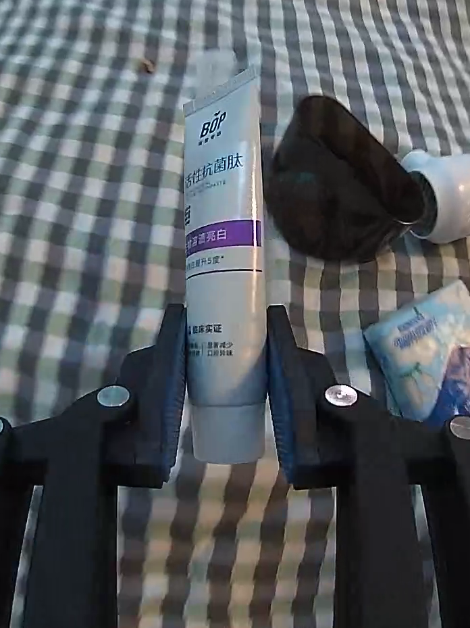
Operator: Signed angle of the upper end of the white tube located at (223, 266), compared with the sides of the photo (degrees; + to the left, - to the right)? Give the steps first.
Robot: Ends: upper (222, 69); lower (223, 463)
Result: 0
